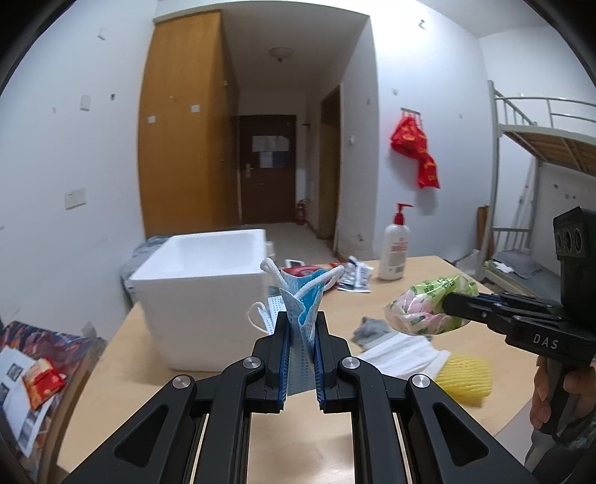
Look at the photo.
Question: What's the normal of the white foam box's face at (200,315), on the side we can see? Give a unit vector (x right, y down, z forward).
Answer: x=0.15, y=0.31, z=-0.94

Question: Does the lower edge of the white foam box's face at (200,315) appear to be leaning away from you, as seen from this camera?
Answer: Yes.

